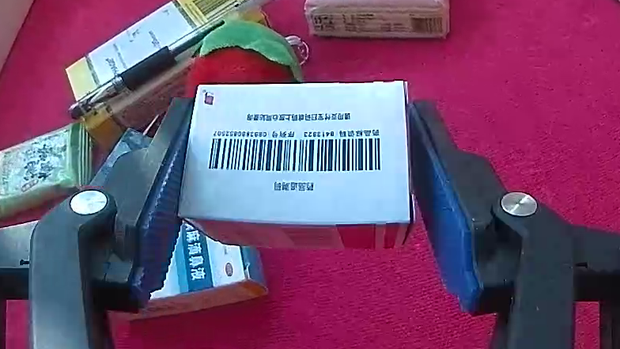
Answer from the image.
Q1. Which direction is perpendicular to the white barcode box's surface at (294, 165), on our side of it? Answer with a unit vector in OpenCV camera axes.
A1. (-0.14, -0.28, -0.95)

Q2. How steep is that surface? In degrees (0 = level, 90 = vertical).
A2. 12 deg.

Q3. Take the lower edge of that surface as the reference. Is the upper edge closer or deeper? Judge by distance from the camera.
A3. Deeper.

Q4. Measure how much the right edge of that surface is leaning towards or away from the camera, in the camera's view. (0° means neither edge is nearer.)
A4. Towards by 10 deg.

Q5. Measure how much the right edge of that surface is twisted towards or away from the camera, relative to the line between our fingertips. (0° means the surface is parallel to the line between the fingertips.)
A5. Towards by 9 deg.

